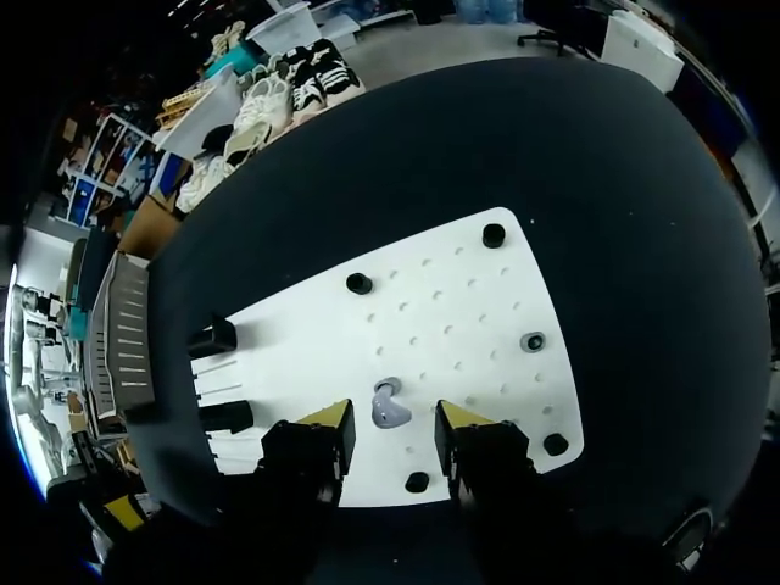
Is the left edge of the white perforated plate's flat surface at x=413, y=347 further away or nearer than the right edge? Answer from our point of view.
Further away.
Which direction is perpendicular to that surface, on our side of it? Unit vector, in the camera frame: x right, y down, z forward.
x=-0.28, y=-0.19, z=-0.94
